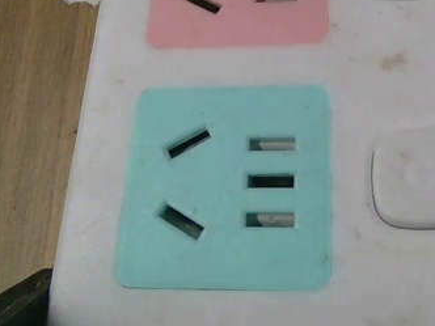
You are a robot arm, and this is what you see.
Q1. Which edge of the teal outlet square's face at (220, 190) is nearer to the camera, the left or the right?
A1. right

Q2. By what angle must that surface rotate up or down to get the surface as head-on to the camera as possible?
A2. turn it 16 deg down

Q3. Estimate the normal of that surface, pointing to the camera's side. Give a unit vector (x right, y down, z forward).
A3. x=-0.21, y=-0.31, z=-0.93

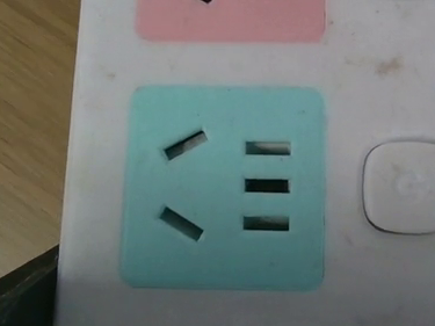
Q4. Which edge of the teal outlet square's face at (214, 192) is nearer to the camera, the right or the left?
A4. right

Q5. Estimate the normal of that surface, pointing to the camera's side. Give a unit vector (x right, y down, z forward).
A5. x=-0.15, y=-0.03, z=-0.99

